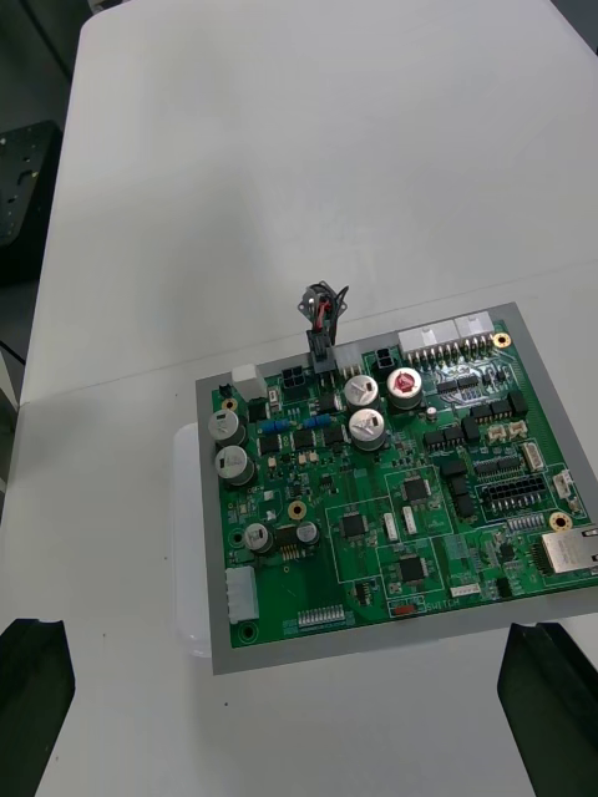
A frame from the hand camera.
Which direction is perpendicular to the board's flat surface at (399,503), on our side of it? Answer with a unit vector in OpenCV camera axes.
[-0.22, -0.42, -0.88]

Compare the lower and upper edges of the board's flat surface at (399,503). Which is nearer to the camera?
the lower edge

